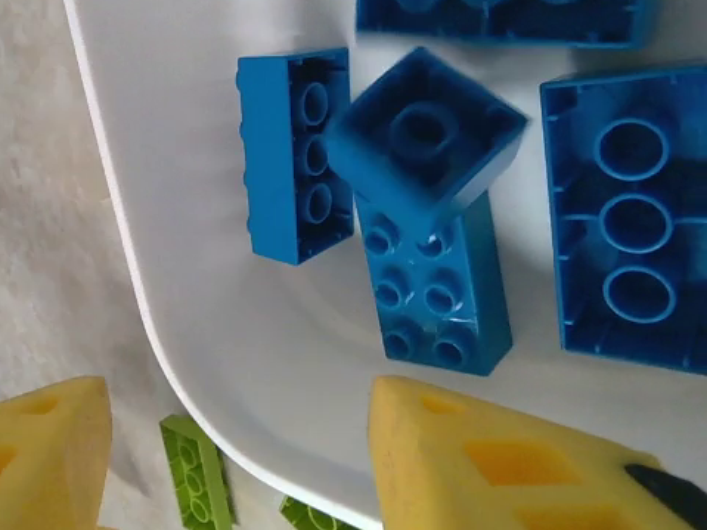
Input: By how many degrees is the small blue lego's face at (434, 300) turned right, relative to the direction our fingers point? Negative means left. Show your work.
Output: Normal (right, down, forward): (-0.56, 0.35, -0.75)
Fingers: (-0.18, -0.55, 0.82)
Result: -45
